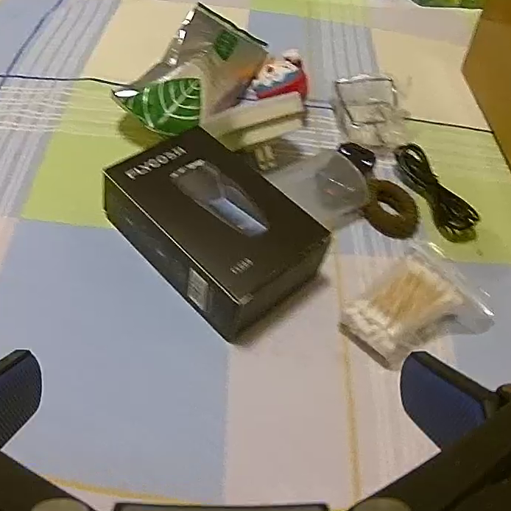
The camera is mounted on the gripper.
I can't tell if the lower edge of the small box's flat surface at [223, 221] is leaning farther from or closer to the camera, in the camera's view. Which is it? Closer to the camera.
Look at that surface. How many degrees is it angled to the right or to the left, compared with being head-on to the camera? To the right by 8°.
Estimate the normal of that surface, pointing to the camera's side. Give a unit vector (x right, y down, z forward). [0.15, -0.62, -0.77]
